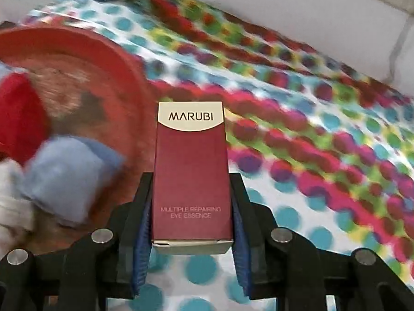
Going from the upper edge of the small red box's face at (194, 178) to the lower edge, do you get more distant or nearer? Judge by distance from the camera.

Nearer.

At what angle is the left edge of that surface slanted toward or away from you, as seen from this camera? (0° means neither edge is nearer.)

Toward by 3 degrees.

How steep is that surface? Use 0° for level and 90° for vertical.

9 degrees.

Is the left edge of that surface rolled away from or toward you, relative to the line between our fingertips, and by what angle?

Toward by 2 degrees.

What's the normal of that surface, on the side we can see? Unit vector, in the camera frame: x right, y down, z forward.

x=0.08, y=-0.42, z=-0.90

